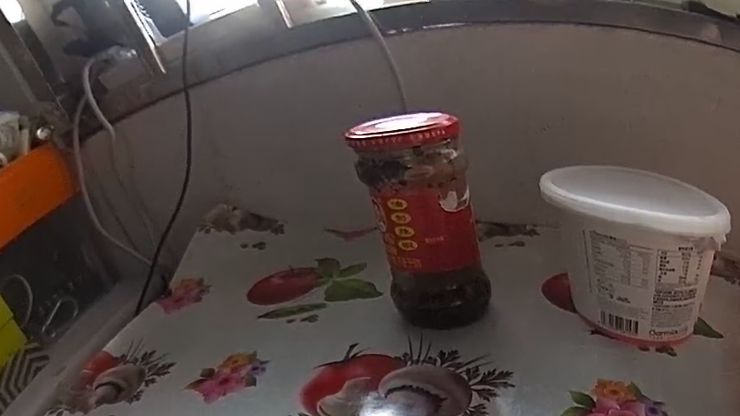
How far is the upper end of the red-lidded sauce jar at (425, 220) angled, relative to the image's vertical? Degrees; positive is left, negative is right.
15
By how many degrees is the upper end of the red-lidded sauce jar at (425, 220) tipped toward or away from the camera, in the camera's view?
toward by 20°
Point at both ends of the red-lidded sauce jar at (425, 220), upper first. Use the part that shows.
(394, 115) and (450, 328)
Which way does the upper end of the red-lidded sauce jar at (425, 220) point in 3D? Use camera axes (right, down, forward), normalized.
[-0.25, -0.92, -0.29]
